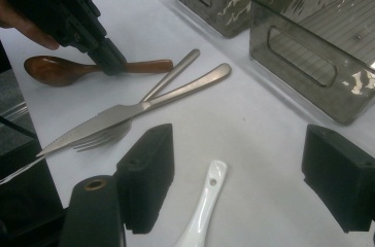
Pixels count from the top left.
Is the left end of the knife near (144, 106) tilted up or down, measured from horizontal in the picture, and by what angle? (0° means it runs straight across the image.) Down by 21 degrees.
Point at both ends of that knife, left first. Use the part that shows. (33, 149) and (232, 71)
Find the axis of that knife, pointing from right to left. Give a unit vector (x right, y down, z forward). x=-0.92, y=0.39, z=-0.06
